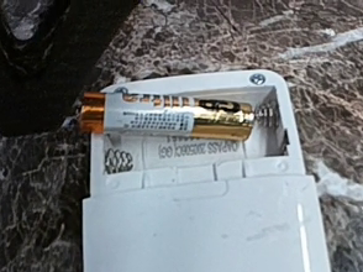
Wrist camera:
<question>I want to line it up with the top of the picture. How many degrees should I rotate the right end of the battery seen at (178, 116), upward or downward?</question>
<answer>Turn it 4° upward.</answer>
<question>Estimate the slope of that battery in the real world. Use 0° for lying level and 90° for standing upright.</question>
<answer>16°.</answer>
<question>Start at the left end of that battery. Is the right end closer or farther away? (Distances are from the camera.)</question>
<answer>Farther away.</answer>
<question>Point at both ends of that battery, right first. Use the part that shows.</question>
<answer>(275, 126) and (79, 113)</answer>
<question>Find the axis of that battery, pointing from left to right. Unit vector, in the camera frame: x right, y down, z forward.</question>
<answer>[0.98, 0.07, 0.18]</answer>
